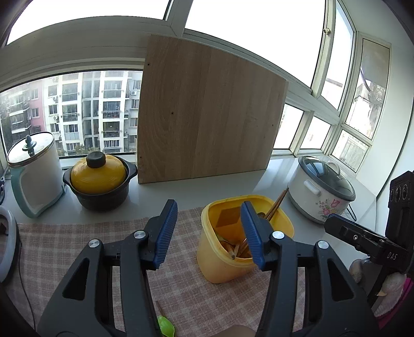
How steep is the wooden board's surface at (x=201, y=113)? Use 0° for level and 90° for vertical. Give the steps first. Normal (right, down, forward): [0.47, 0.45, -0.76]
Up: [0.22, -0.83, -0.52]
Result: 83°
